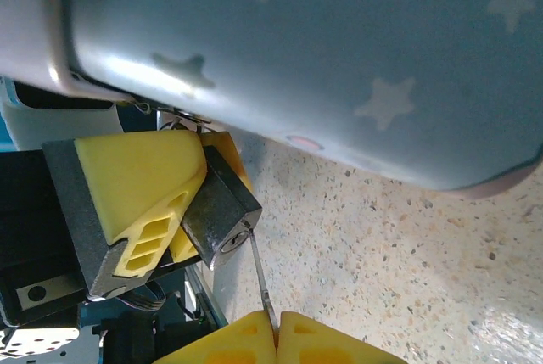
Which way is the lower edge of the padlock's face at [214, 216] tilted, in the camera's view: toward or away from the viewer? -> away
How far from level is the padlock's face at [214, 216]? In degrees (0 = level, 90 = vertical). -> 33 degrees
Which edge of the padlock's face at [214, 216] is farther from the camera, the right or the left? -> left
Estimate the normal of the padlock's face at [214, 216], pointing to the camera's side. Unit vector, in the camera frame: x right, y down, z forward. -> x=-0.58, y=0.14, z=-0.80
